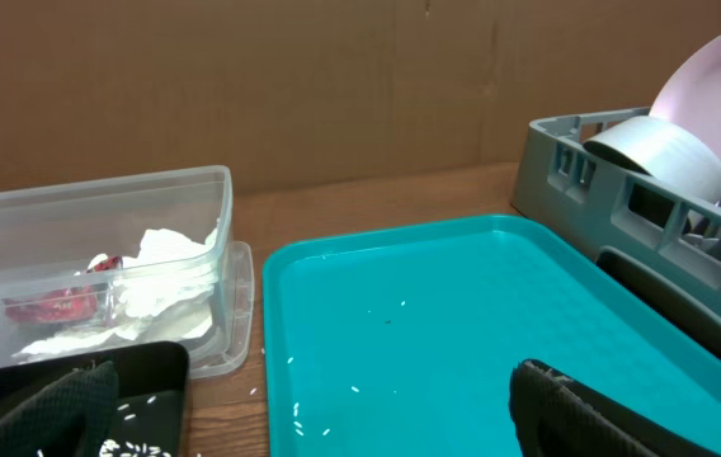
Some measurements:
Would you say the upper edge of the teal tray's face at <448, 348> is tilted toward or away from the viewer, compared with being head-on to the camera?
Away from the viewer.

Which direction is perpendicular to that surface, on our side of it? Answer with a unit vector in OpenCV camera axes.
(-0.03, -0.87, -0.50)

